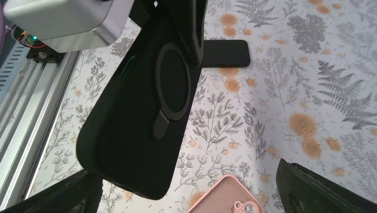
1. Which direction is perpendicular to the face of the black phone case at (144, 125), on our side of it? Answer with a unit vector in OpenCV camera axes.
[0.91, -0.01, -0.41]
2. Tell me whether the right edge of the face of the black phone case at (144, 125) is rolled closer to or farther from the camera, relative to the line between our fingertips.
Farther
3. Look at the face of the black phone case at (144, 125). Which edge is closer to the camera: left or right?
Left
